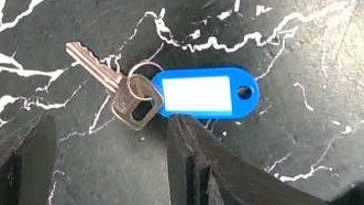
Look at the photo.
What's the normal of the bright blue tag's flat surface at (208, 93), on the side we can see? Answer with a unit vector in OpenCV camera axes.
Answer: x=-0.28, y=0.19, z=-0.94
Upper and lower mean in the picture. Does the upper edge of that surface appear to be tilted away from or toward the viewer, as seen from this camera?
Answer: toward
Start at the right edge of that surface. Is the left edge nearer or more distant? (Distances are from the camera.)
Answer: more distant
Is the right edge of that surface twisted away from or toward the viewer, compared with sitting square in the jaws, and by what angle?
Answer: 24° toward
